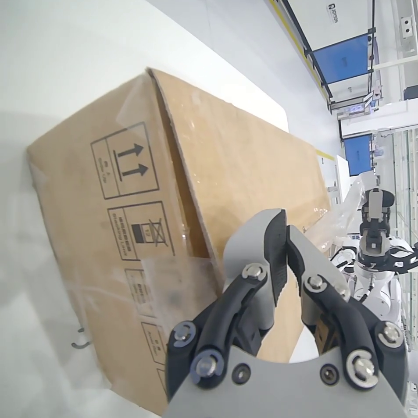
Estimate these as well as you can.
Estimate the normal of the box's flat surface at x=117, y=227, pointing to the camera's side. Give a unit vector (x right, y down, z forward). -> [-0.64, 0.16, -0.75]
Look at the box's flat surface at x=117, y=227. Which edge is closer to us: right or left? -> The right edge.
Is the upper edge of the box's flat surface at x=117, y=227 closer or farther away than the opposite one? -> Closer.
